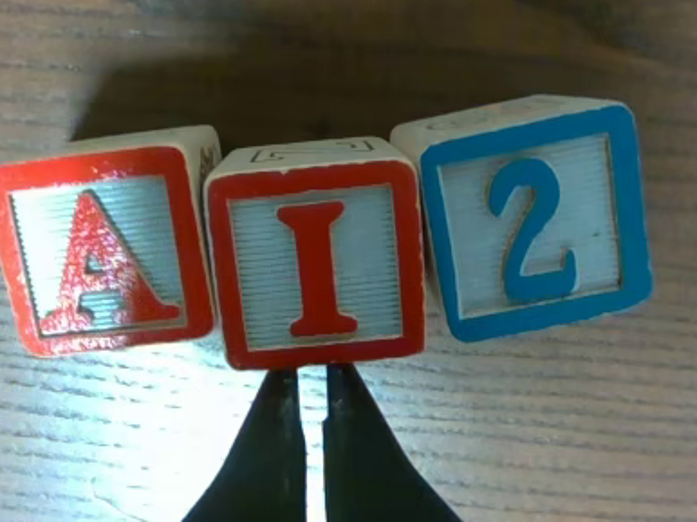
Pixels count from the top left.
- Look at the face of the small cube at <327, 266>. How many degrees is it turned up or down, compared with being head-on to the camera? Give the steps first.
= Normal (right, down, forward): [0.08, 0.30, -0.95]
Result: 18 deg down
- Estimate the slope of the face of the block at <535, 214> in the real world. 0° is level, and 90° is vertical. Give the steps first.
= Normal (right, down, forward): [0.07, 0.28, -0.96]
Up: [0.07, 0.30, -0.95]
Result: 1 deg
